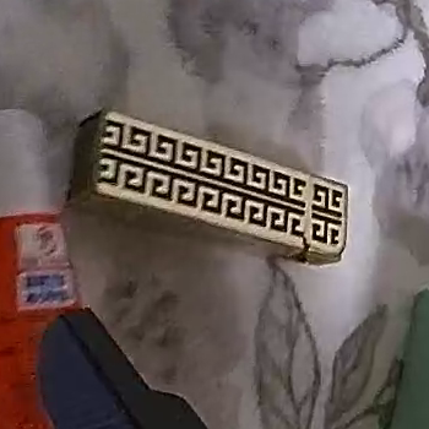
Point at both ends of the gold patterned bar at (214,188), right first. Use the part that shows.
(350,234) and (75,144)
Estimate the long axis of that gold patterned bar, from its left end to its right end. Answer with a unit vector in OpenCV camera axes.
(0.80, 0.24, 0.55)
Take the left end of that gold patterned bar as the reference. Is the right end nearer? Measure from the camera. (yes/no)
no
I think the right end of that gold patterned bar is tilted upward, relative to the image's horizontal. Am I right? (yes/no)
no
